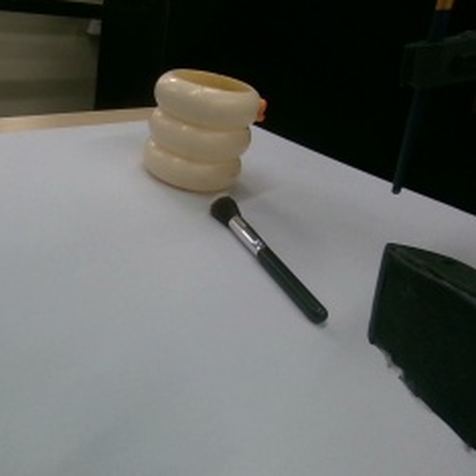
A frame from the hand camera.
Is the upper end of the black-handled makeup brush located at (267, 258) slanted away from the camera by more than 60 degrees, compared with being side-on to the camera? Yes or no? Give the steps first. Ends: upper (216, 200); lower (323, 320)
Axis, lower to upper (right, down, forward): x=-0.46, y=-0.56, z=0.69
Result: No
